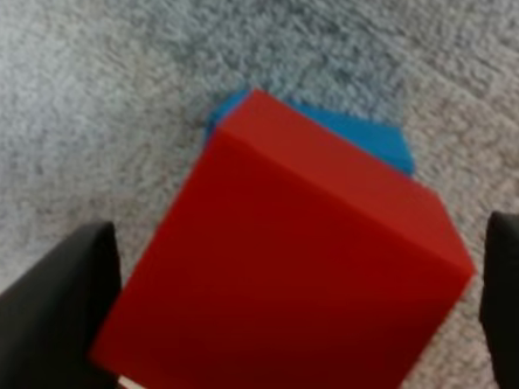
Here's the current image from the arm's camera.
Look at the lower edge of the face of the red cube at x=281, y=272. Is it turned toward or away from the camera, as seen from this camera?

away

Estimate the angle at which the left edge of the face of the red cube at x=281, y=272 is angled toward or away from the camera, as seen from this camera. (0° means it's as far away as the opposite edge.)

away by 1 deg

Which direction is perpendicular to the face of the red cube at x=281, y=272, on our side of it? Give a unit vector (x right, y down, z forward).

[-0.04, 0.24, -0.97]

